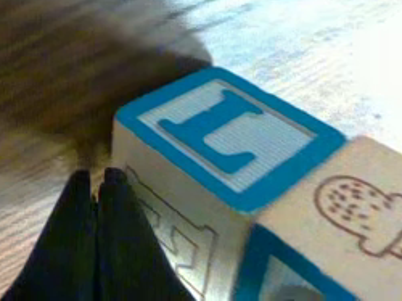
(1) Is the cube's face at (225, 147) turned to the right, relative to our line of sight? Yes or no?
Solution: yes
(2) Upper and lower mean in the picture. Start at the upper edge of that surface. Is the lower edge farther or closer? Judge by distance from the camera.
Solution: closer
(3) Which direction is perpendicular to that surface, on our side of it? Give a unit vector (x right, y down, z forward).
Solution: x=0.15, y=-0.71, z=-0.69
